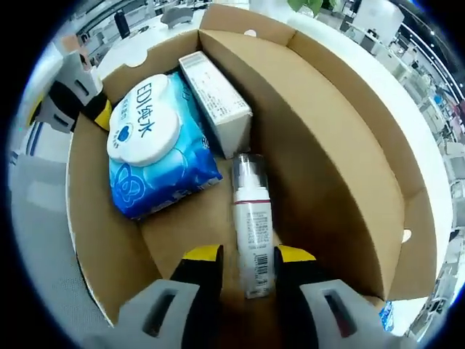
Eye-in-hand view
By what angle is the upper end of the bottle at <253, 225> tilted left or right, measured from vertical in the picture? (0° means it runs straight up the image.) 4 degrees left.
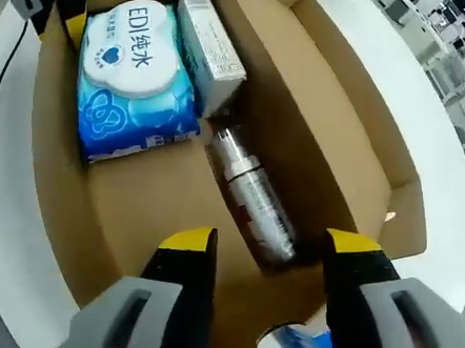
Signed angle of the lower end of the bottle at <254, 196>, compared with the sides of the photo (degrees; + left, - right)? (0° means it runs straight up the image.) -26
